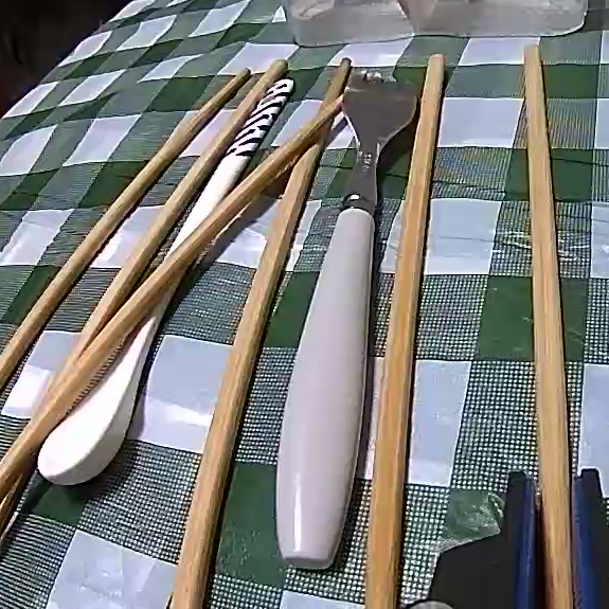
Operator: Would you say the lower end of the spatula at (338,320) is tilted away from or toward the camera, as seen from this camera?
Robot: Toward.
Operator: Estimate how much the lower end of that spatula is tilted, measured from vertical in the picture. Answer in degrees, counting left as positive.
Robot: 9
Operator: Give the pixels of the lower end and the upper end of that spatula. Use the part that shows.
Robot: (309,568) and (387,75)
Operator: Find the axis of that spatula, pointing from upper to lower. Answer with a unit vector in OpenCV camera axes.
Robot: (-0.16, 0.74, -0.66)
